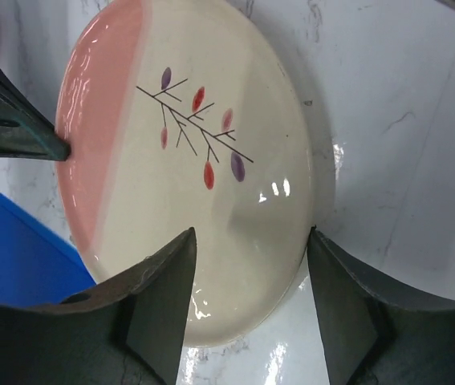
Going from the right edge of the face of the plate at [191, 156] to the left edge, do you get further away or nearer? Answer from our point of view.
Further away
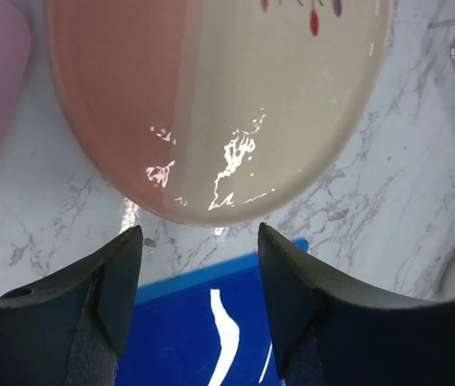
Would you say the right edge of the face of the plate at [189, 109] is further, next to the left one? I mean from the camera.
Yep
